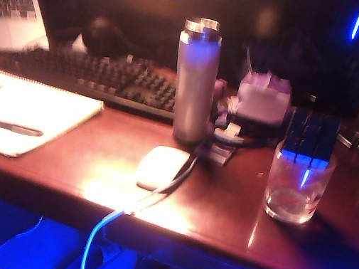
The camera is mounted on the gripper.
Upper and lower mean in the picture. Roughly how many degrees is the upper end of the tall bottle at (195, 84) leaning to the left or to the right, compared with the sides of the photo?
Right by 7 deg
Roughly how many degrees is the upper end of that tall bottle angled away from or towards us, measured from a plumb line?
0 deg
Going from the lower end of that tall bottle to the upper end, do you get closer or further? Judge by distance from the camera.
Closer
